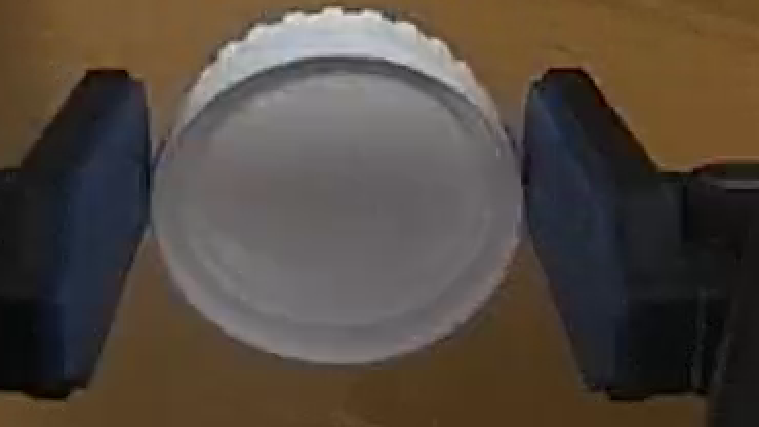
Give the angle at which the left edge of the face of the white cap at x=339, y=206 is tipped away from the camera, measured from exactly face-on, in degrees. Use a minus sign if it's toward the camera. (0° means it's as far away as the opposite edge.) 2
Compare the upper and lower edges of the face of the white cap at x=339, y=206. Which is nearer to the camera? Upper.
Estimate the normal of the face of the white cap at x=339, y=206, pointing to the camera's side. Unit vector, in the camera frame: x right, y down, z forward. (-0.01, 0.30, -0.95)
